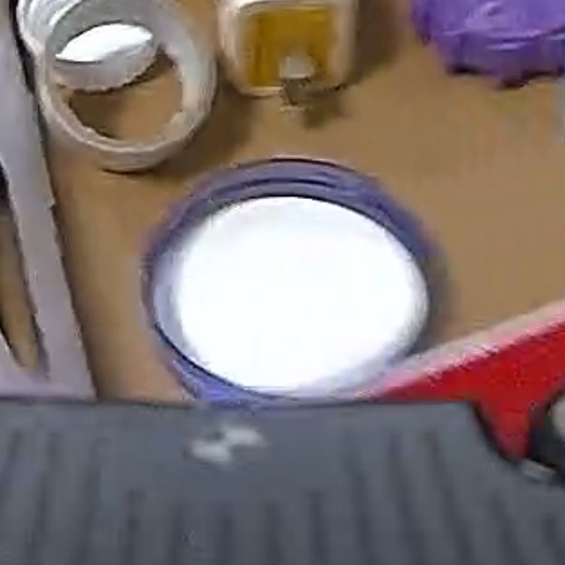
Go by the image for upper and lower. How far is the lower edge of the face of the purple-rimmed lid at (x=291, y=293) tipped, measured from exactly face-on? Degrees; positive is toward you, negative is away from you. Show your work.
Normal (right, down, forward): (-0.02, -0.50, -0.87)
Result: 30
